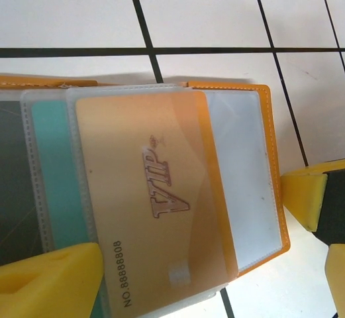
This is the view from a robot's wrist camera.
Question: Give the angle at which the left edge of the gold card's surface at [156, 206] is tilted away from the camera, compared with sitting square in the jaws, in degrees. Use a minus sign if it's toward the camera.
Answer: -29

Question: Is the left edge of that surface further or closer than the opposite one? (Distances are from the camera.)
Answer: Closer

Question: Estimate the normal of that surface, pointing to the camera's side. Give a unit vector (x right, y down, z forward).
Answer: [0.35, -0.10, -0.93]

